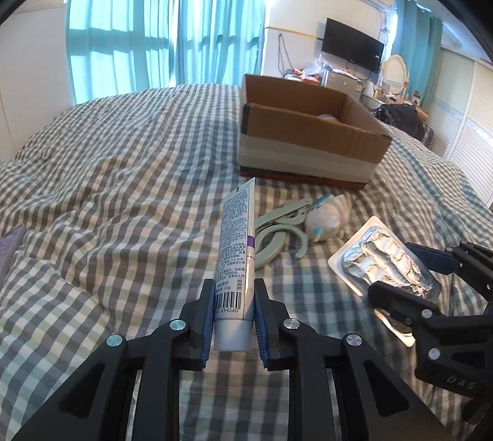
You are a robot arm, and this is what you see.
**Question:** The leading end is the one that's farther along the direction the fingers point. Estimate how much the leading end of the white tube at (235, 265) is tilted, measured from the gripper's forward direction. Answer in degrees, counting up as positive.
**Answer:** 40

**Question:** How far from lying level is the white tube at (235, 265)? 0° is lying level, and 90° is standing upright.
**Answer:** 2 deg

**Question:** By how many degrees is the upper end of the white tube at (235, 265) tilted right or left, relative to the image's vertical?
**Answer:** right by 3 deg

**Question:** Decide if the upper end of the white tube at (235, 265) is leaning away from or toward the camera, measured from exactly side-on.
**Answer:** away

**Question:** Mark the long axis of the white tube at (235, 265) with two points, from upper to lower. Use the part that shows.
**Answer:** (240, 178) and (230, 352)

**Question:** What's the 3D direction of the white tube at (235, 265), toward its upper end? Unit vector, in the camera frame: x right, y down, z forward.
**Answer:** [0.02, -0.78, 0.62]

